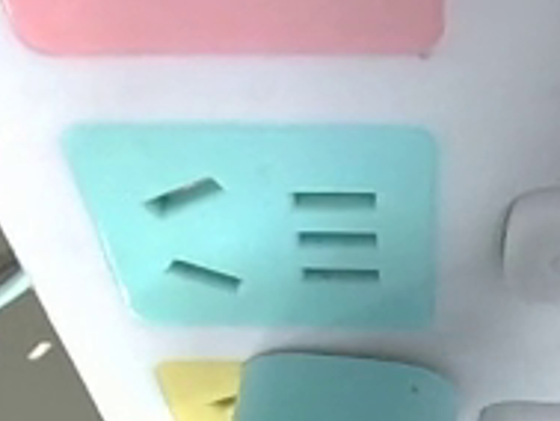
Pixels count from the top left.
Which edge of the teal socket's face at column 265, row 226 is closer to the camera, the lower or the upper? upper
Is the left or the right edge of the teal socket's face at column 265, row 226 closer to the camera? right
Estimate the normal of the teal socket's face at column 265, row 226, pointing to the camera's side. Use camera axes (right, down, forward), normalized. [-0.08, 0.80, -0.60]
